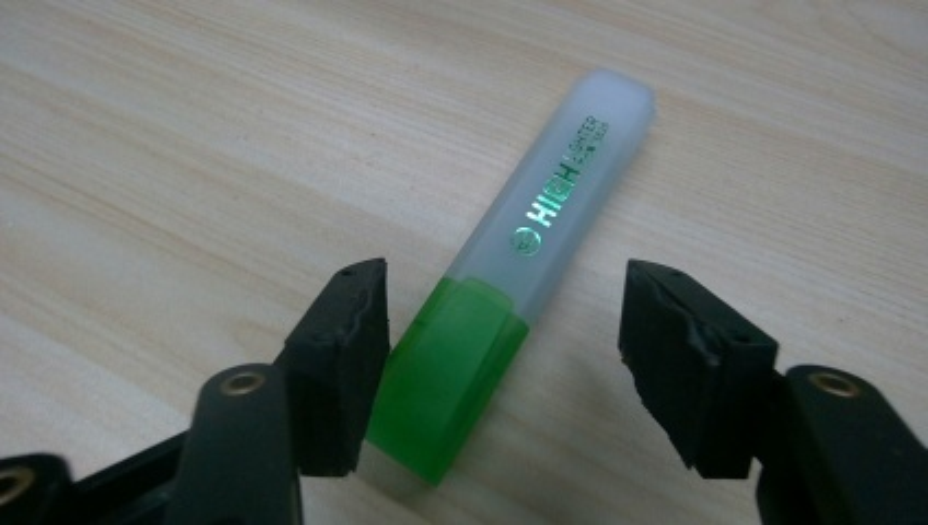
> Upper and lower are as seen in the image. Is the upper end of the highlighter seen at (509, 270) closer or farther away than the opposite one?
Farther away
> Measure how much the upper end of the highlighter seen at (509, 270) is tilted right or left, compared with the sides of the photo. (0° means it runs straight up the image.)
Right by 32 degrees
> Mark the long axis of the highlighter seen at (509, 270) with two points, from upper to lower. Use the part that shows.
(630, 78) and (392, 456)
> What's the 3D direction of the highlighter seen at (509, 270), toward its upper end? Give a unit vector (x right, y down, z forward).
(0.53, -0.79, 0.31)
